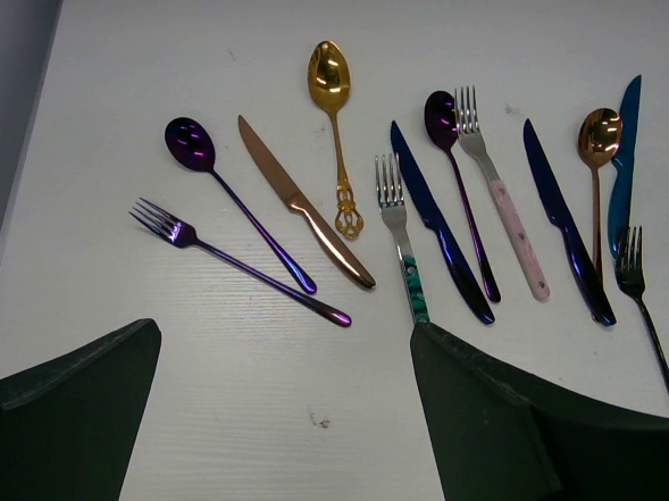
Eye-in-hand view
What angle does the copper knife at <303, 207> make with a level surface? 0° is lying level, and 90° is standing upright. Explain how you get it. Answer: Ends: upper <233, 121>; lower <369, 289>
Axis, lower to upper (right, down, forward): (-0.60, -0.75, 0.27)
Up: (0.07, -0.37, -0.93)
Result: 1 degree.
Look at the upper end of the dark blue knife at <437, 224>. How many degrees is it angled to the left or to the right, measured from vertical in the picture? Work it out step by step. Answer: Ends: upper <387, 124>; lower <486, 325>
Result: 26 degrees to the left.
